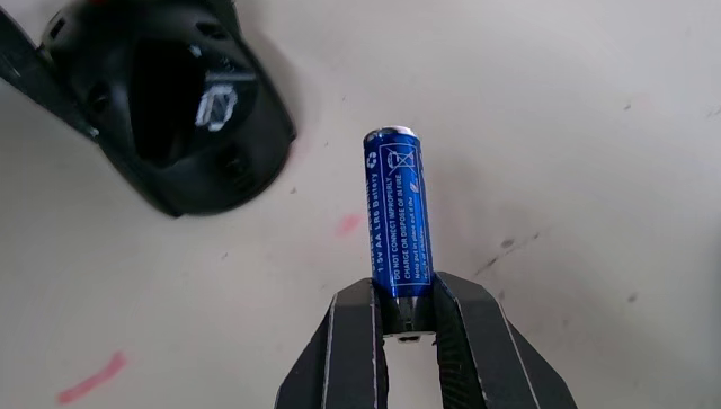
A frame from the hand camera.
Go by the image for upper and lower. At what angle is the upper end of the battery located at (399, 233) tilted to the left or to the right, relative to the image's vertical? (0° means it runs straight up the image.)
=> To the left by 6°.
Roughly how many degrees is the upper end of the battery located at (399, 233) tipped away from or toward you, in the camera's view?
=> Away from me by 21°.
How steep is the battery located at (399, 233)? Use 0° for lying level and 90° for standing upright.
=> 6°.
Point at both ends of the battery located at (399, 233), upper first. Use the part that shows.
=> (387, 127) and (410, 336)
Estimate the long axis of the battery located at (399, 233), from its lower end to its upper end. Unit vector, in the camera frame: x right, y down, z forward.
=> [-0.08, -0.91, 0.40]
